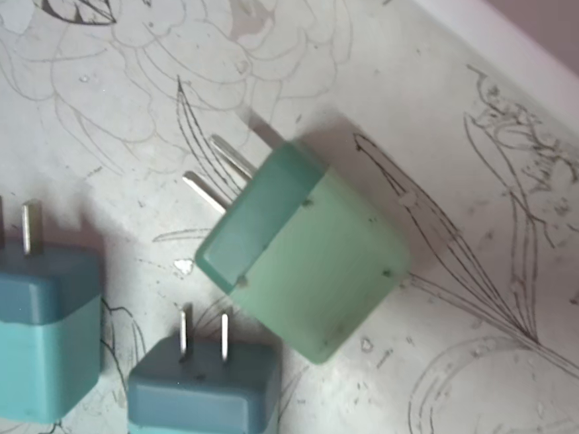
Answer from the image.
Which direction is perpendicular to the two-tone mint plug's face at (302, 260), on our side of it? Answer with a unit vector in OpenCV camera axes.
x=-0.16, y=0.20, z=-0.97
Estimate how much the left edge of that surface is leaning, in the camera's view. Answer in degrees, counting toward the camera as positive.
-8
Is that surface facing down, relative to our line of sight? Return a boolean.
true
